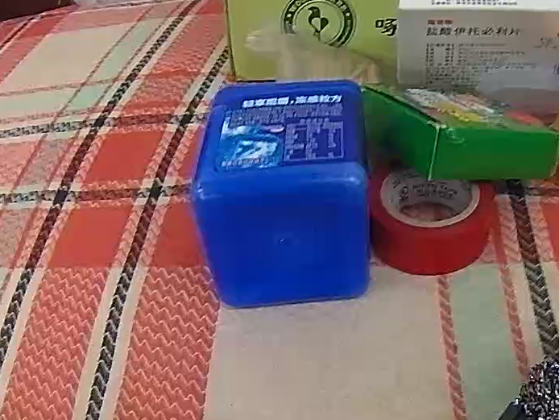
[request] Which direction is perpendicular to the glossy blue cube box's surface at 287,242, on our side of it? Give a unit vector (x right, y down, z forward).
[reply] x=-0.03, y=0.67, z=-0.74
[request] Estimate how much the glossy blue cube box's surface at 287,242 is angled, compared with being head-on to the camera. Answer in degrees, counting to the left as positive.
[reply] 1
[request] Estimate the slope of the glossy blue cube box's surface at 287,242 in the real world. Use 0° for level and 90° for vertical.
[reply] 89 deg
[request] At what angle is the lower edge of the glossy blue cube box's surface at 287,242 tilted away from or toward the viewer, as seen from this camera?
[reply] away from the viewer by 45 deg
